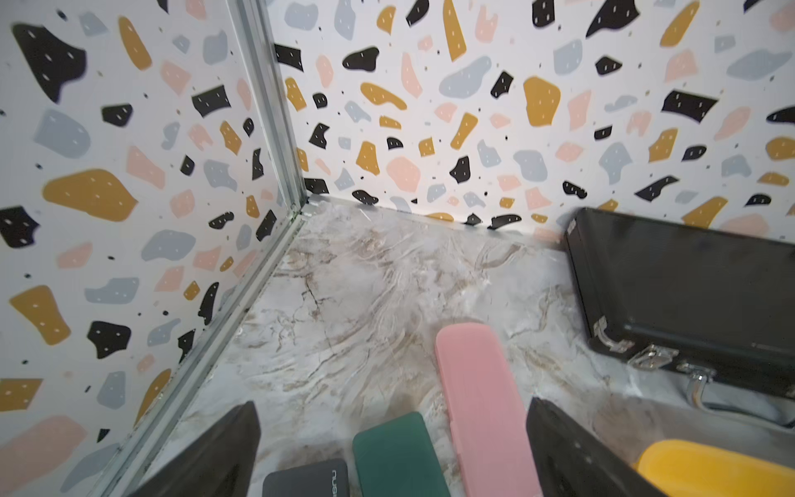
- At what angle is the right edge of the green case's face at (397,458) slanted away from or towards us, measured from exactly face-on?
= 5 deg away
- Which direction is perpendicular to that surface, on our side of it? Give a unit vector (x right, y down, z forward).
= [0.09, -0.67, -0.74]
